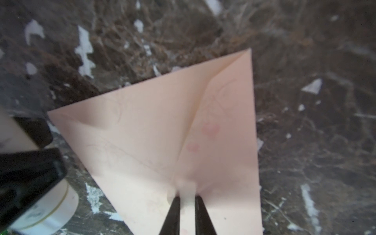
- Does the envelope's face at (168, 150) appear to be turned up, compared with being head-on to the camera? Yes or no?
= no
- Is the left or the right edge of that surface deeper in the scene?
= left
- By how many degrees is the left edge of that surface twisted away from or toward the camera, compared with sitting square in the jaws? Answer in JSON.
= {"direction": "away", "degrees": 7}
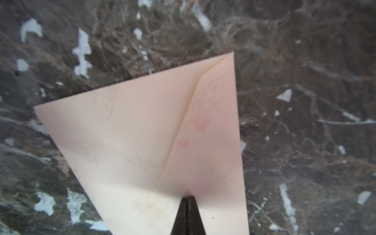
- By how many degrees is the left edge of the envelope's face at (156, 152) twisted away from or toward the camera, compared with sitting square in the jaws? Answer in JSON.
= {"direction": "away", "degrees": 3}
